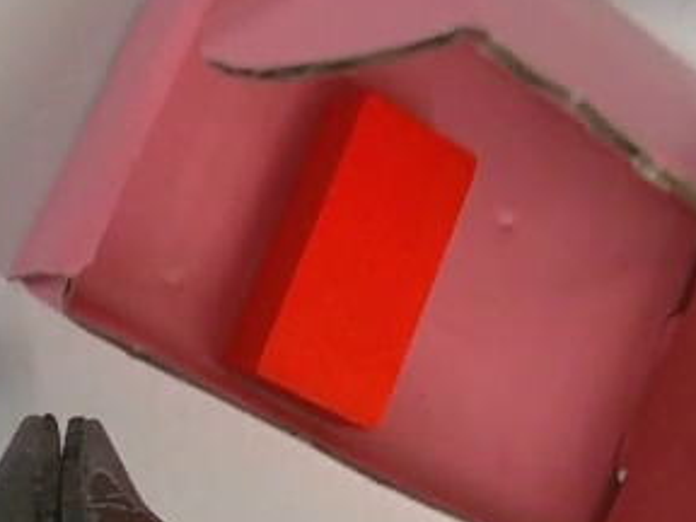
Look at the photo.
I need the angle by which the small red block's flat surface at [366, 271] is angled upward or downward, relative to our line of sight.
1° up
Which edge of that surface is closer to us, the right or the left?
Left
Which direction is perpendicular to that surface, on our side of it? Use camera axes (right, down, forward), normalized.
[0.53, -0.02, -0.85]
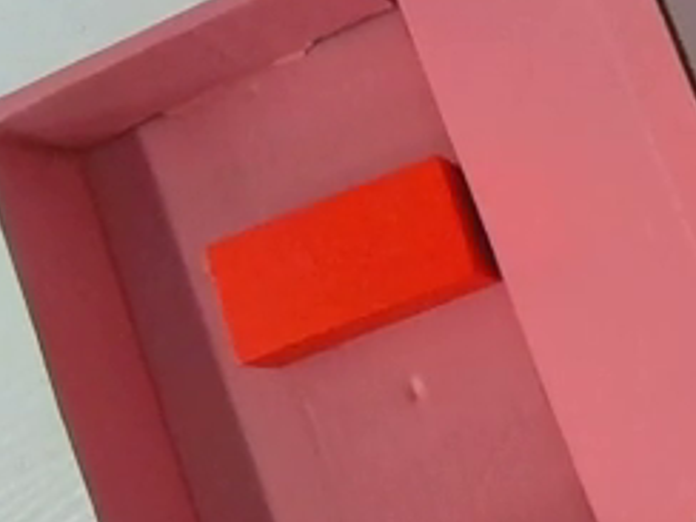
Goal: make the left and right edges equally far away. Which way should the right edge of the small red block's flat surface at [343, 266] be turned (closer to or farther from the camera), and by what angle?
Turn it 27° farther from the camera
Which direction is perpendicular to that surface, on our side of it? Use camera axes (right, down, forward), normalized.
[-0.46, -0.06, -0.89]
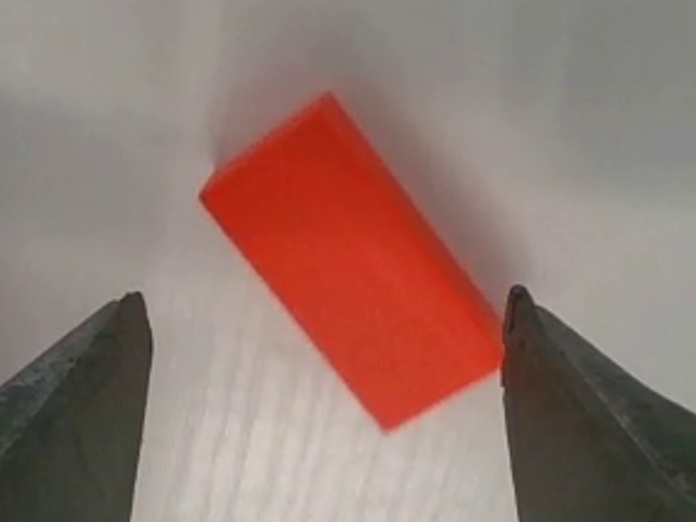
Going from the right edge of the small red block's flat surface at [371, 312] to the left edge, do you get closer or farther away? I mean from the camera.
Farther away
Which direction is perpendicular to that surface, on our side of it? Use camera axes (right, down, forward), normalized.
[-0.15, 0.36, -0.92]
